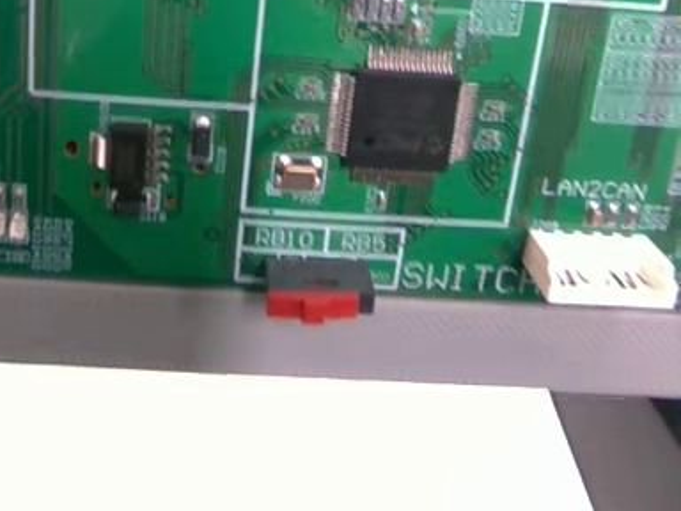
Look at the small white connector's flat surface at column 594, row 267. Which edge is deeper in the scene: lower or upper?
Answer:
upper
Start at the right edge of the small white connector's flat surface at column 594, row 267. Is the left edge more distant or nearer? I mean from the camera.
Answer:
nearer
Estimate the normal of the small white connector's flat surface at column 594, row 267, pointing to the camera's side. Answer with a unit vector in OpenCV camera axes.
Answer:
x=0.27, y=-0.33, z=-0.90
